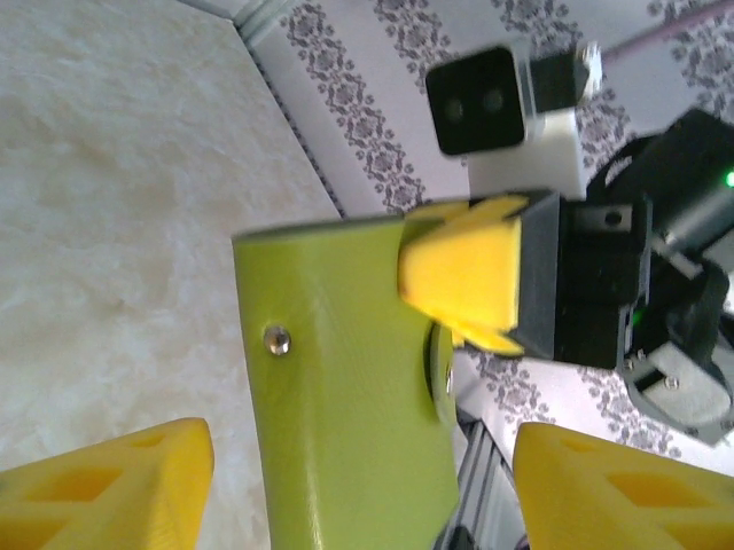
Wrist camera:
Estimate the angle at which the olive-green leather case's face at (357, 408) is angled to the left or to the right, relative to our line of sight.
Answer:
to the right by 53°
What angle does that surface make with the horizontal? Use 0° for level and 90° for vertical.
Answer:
26°
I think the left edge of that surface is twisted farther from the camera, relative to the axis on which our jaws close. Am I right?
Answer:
no
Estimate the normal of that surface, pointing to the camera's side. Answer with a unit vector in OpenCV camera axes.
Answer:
x=0.80, y=-0.01, z=-0.59
